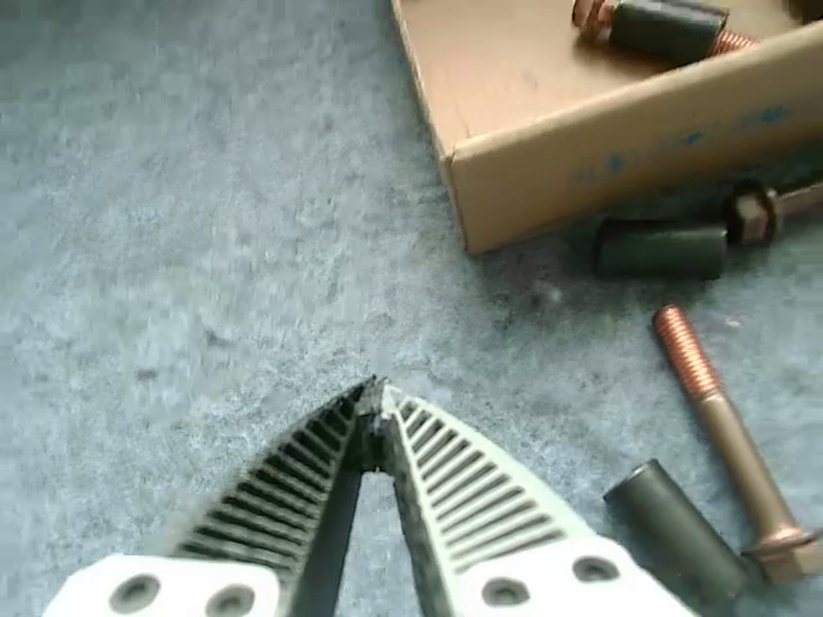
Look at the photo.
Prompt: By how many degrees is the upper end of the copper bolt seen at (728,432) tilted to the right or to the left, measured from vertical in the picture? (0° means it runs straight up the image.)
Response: 28 deg left

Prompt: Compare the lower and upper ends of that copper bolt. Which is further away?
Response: Upper

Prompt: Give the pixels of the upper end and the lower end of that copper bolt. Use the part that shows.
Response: (661,308) and (804,577)

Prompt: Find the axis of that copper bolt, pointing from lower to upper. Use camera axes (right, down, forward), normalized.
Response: [-0.25, -0.84, 0.48]

